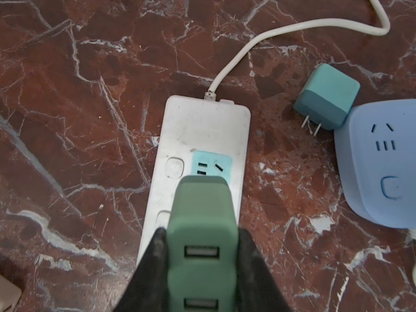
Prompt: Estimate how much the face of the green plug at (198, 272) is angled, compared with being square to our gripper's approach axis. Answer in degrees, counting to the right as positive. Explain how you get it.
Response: Normal (right, down, forward): [0.03, 0.20, -0.98]
Fingers: [-0.04, -0.62, 0.78]
Result: -1

